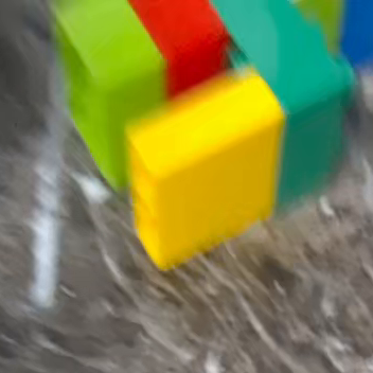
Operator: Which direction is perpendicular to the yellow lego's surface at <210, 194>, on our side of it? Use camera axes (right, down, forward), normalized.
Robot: (0.45, 0.61, -0.65)
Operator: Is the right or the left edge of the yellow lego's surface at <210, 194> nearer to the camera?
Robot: The left edge.
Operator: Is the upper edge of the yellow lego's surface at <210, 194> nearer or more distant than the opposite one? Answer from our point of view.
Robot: Nearer.
